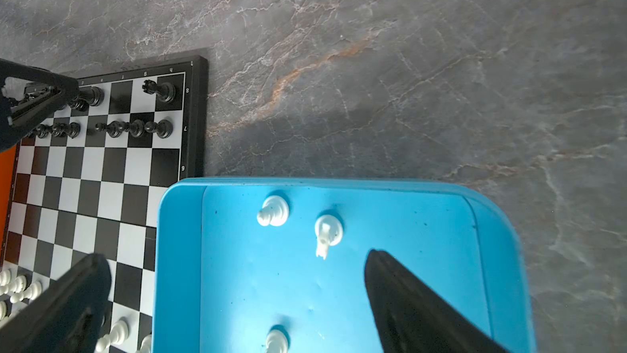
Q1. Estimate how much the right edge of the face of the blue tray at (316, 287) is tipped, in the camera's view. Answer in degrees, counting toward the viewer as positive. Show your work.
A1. Normal (right, down, forward): [-0.17, 0.04, -0.98]
Result: 11

